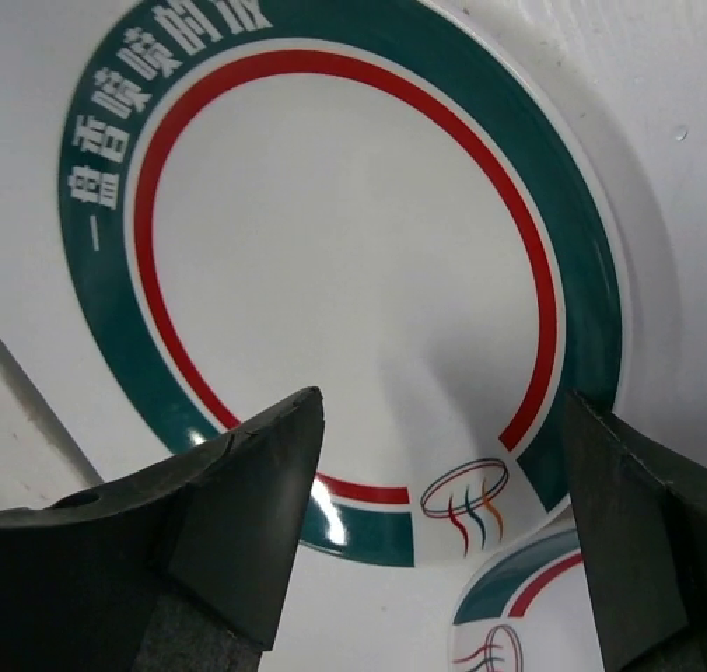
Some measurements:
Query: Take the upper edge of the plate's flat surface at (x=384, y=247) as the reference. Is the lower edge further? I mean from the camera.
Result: yep
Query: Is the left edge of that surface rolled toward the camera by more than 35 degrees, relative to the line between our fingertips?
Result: nope
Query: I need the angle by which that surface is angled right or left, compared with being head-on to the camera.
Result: left by 28 degrees
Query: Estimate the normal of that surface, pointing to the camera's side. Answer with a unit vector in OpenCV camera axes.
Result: [-0.49, 0.42, -0.77]
